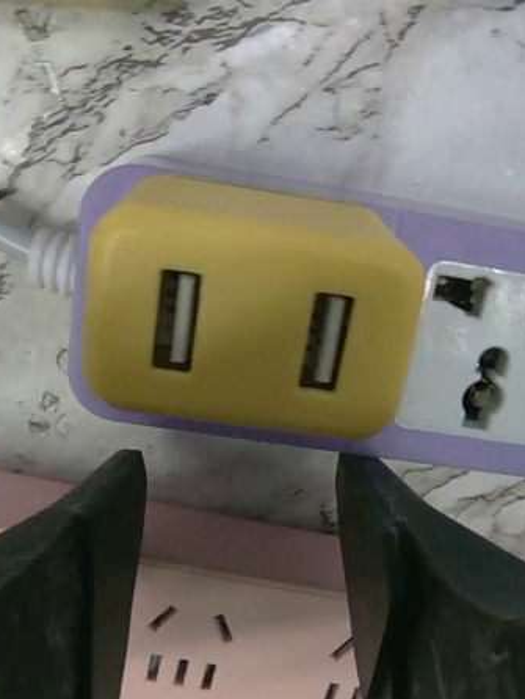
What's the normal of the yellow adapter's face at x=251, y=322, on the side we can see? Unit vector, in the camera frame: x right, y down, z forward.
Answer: x=0.06, y=0.31, z=-0.95
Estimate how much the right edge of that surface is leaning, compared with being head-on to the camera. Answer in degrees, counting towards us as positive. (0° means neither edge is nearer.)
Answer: -3
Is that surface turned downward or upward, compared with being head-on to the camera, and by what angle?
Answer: 16 degrees downward
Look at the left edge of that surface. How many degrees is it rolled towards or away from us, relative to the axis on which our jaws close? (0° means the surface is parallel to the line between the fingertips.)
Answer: 4 degrees towards us
